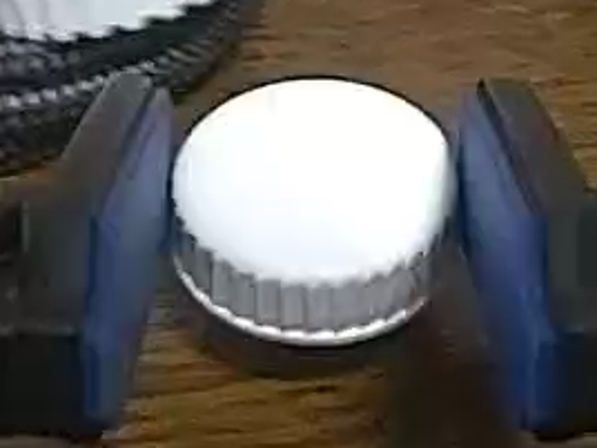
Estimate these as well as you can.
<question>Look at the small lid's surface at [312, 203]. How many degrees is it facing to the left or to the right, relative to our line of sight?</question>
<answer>2° left</answer>
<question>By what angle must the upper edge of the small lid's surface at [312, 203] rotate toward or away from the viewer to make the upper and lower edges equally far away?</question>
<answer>turn it 40° toward the viewer</answer>
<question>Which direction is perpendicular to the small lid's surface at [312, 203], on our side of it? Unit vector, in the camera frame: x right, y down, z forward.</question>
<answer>x=-0.03, y=-0.64, z=-0.77</answer>
